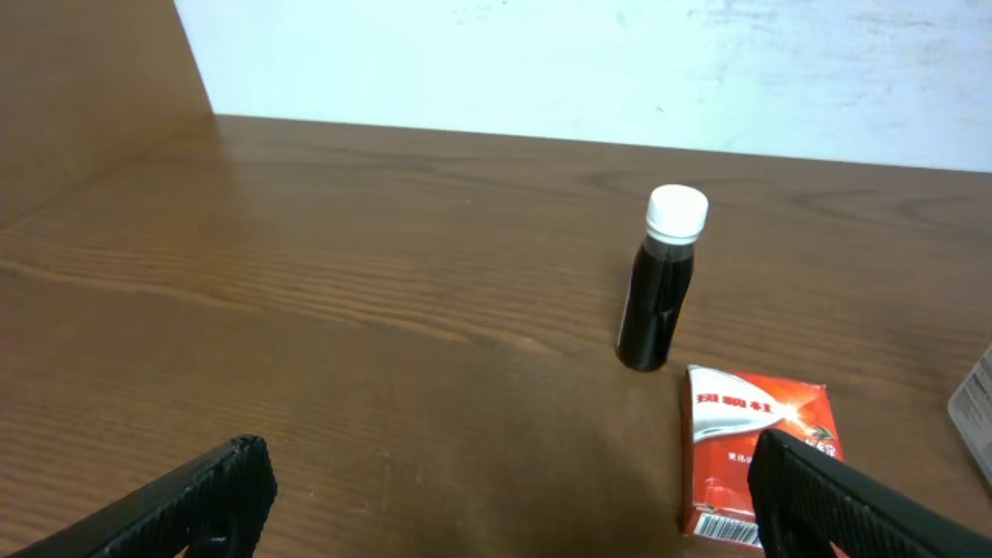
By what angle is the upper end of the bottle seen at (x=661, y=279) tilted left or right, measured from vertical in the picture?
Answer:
right by 14°
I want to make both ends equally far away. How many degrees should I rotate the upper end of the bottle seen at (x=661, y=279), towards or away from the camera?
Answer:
turn it away from the camera by 37°
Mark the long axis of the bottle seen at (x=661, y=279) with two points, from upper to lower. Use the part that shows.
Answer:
(x=684, y=186) and (x=637, y=369)
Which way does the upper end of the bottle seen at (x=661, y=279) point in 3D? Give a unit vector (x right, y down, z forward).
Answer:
(0.00, -0.79, -0.61)
